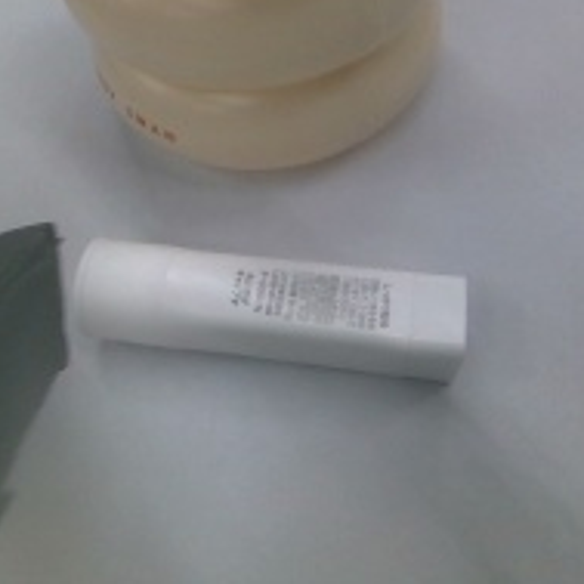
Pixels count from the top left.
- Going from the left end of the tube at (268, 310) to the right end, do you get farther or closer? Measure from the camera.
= Closer.
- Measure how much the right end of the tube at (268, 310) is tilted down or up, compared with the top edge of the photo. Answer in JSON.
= {"direction": "down", "degrees": 8}
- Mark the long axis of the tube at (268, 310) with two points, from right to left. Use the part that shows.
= (466, 337) and (71, 283)
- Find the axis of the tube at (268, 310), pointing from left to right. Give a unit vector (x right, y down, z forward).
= [0.98, 0.13, -0.12]
